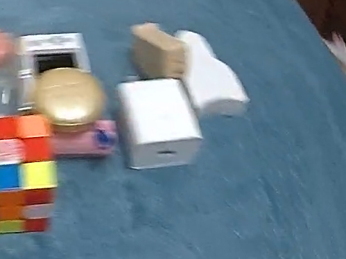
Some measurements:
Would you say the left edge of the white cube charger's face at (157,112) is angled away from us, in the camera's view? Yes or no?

no

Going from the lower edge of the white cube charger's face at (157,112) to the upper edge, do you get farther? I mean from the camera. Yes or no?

yes

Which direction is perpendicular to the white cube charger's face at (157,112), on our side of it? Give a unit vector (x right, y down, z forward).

(0.24, -0.61, -0.75)

